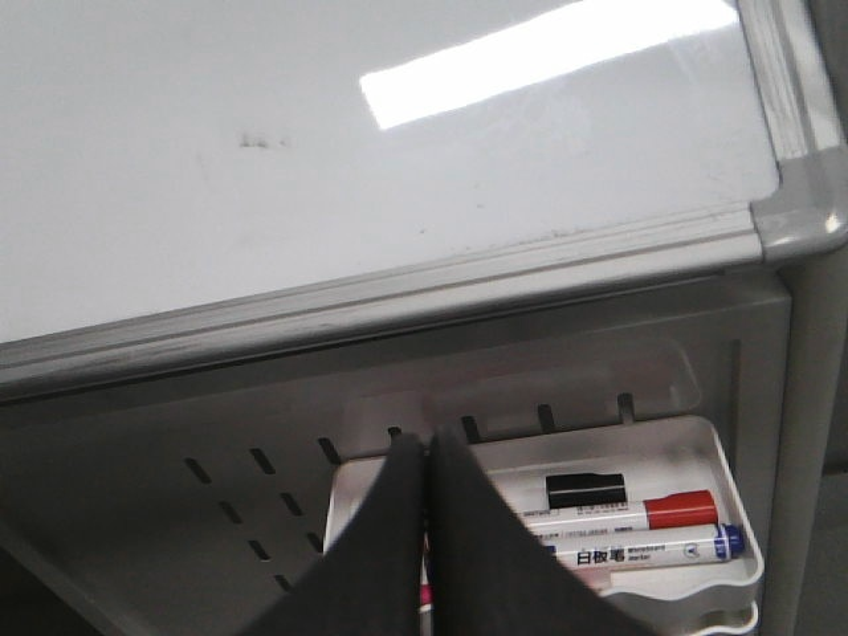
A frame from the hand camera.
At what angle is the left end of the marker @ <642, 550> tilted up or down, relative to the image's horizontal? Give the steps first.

Ends: left <548, 557>; right <743, 541>
Result: down by 5°

